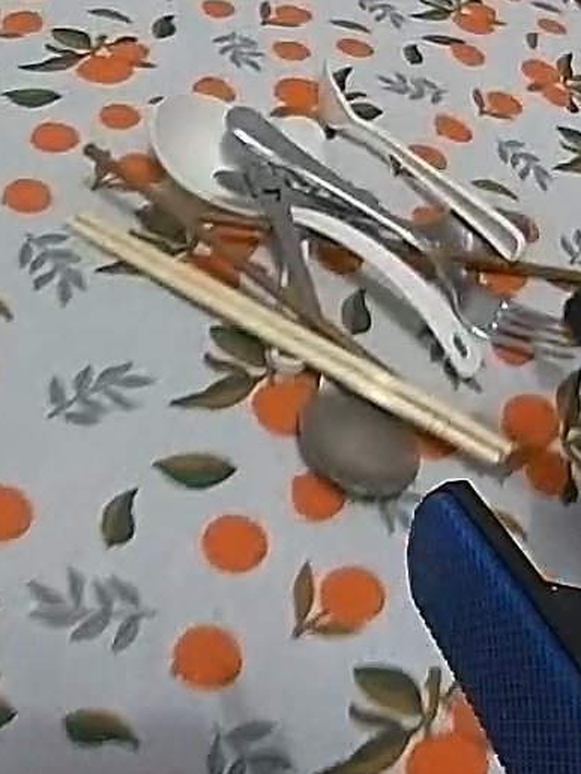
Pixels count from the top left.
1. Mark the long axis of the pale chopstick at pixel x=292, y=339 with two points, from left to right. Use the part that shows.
x=72, y=220 and x=509, y=458
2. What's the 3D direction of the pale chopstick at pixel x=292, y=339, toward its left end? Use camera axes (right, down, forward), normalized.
x=-0.86, y=-0.48, z=0.15
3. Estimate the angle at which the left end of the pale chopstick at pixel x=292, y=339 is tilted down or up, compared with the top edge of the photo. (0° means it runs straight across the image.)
29 deg up
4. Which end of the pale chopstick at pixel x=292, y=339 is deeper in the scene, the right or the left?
the left end
